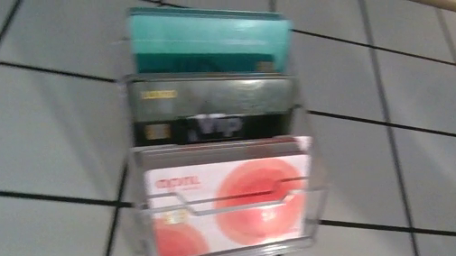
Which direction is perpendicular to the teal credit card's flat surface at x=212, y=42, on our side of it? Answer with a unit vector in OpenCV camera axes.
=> (0.24, 0.41, -0.88)
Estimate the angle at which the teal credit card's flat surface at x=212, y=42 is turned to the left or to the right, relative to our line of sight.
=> right by 12°
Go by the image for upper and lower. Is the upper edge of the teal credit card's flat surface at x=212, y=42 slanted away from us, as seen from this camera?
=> no
